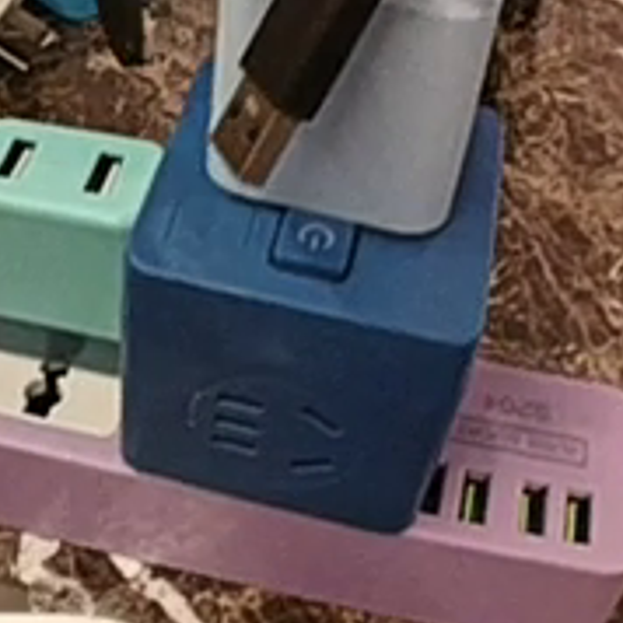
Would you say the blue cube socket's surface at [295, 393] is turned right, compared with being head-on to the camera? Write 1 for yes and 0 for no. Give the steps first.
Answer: Normal (right, down, forward): x=-0.17, y=0.70, z=-0.69
Result: 0
